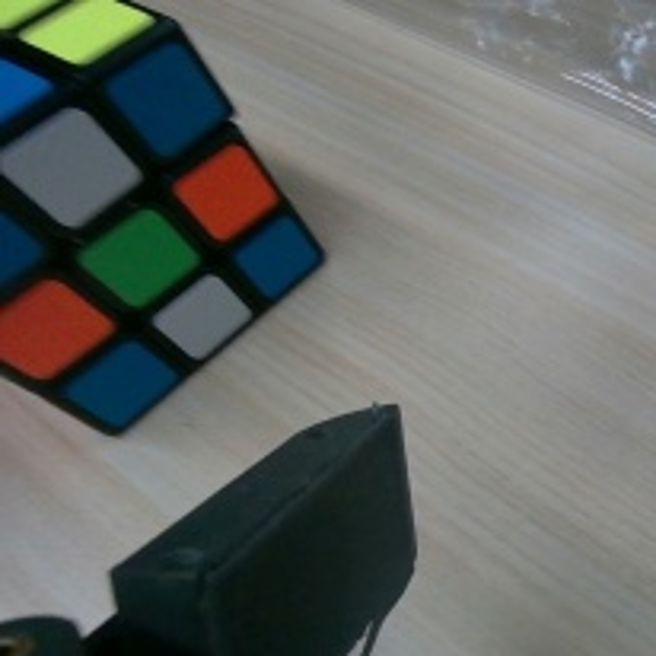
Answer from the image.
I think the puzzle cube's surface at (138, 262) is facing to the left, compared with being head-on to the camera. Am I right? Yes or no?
No.
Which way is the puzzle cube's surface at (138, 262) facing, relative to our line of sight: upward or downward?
Downward.
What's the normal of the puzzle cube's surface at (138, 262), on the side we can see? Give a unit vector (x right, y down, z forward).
x=0.61, y=0.43, z=-0.67
